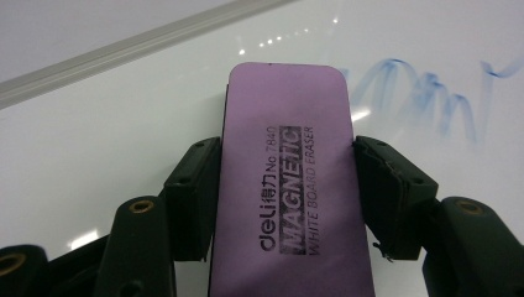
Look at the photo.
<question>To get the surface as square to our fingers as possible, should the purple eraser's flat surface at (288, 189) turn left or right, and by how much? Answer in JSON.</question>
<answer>{"turn": "left", "degrees": 2}</answer>
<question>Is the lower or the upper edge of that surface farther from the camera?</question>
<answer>the upper edge</answer>
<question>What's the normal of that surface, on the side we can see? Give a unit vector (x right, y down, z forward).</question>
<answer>[0.03, -0.44, -0.90]</answer>
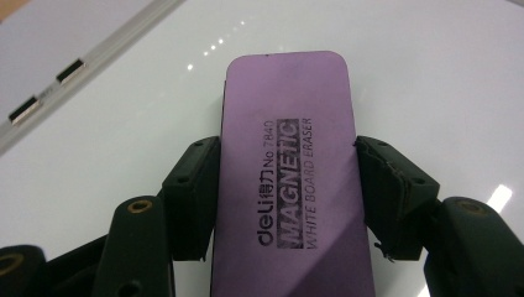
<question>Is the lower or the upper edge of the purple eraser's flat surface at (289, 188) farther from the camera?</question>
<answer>the upper edge</answer>
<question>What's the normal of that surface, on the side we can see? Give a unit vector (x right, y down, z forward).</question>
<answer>[-0.07, -0.36, -0.93]</answer>
